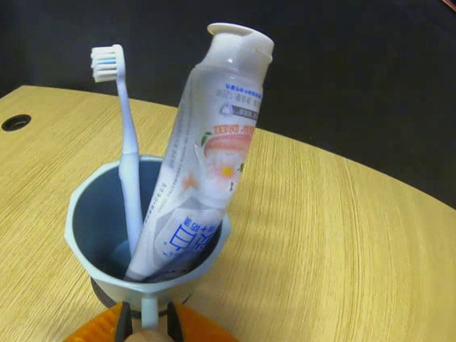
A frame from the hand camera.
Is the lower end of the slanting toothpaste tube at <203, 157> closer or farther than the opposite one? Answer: farther
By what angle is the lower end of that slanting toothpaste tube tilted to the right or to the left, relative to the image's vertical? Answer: to the left by 20 degrees
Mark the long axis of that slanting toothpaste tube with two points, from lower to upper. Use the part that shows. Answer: <151, 287> and <244, 26>
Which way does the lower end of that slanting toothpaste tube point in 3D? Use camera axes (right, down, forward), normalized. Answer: (-0.33, 0.93, 0.18)
